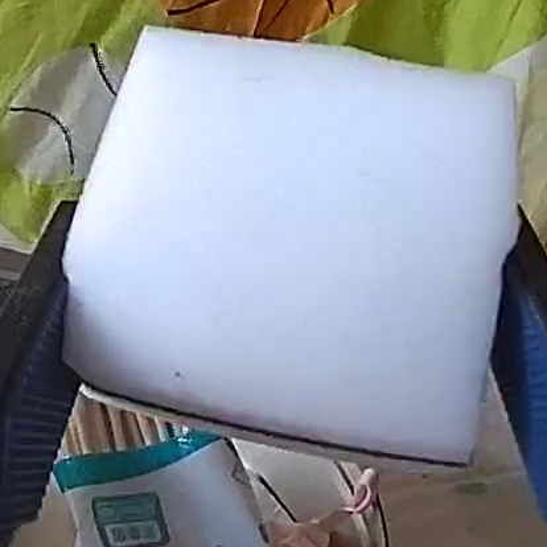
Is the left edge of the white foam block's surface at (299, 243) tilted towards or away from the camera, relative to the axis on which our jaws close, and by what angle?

away from the camera by 2°

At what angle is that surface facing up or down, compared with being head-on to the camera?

up by 23°

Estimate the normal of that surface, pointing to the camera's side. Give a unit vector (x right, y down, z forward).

[-0.04, -0.36, -0.93]

